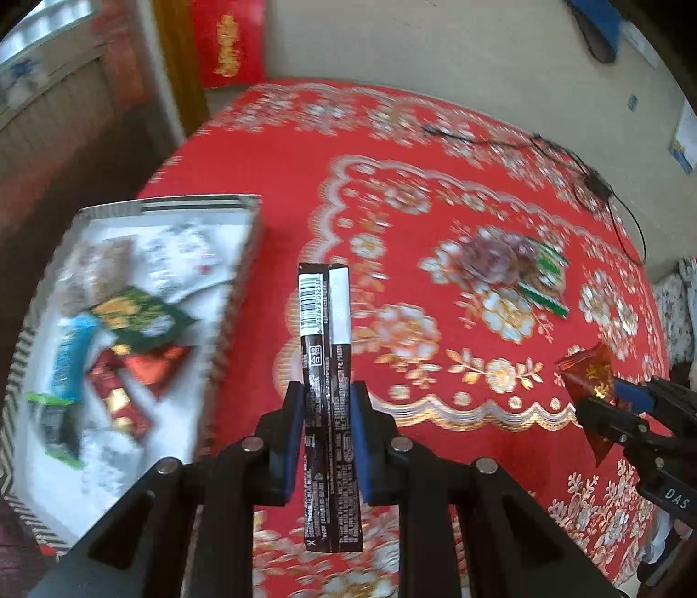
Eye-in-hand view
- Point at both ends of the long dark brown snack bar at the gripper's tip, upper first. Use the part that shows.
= 324,262 and 330,553
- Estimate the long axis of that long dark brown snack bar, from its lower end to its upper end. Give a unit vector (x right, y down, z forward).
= (-0.05, -0.92, 0.39)
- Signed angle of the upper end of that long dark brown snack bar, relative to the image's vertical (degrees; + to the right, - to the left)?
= -1
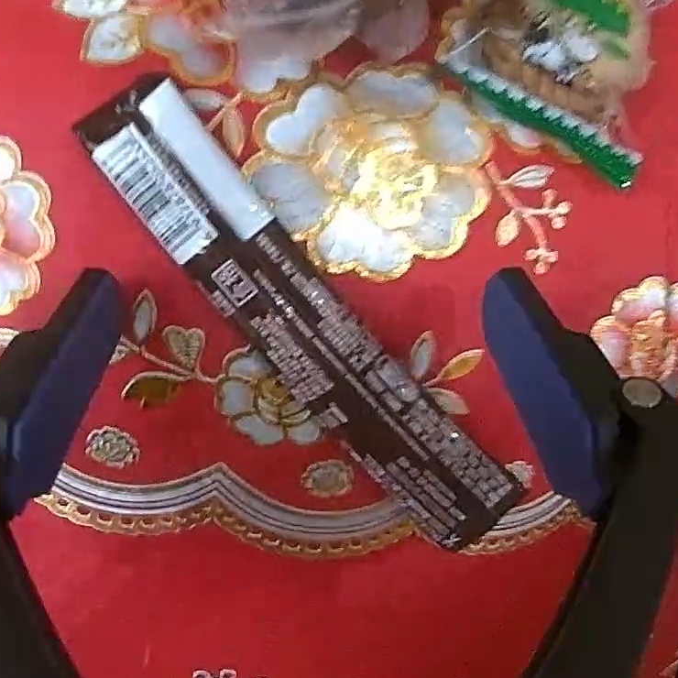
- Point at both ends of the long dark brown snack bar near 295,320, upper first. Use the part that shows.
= 115,93 and 490,528
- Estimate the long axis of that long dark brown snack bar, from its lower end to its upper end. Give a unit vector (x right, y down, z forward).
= (-0.63, -0.74, -0.21)
